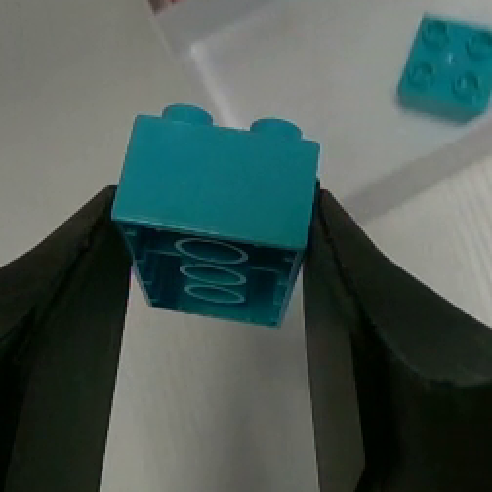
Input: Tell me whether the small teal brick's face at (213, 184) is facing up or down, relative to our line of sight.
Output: Up
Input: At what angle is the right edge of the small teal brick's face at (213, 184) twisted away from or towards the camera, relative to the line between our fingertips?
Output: Away by 3°
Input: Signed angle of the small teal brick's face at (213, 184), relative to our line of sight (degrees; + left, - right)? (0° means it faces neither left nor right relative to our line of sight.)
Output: 0
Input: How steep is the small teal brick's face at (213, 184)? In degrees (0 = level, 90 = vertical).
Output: 21°
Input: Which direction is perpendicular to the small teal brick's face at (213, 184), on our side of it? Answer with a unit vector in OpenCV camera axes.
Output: x=0.05, y=-0.23, z=-0.97
